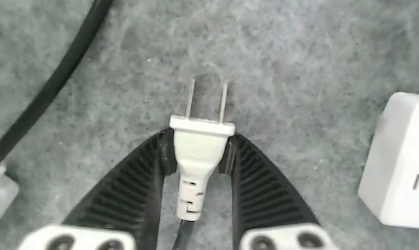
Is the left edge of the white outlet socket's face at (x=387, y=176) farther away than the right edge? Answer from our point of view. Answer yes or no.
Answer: Yes
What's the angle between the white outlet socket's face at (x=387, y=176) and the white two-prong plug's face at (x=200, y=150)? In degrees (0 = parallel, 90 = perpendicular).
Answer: 81°
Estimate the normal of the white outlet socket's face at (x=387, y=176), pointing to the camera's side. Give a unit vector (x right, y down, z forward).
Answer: x=-0.98, y=-0.02, z=-0.22
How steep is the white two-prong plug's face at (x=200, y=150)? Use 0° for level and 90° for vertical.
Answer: 10°
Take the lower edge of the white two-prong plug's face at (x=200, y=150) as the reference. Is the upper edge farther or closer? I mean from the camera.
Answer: Closer
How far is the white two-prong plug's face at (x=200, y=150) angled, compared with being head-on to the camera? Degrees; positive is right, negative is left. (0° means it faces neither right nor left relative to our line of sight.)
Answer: 1
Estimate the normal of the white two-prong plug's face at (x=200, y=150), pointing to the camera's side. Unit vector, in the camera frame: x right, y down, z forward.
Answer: x=0.05, y=0.22, z=-0.97
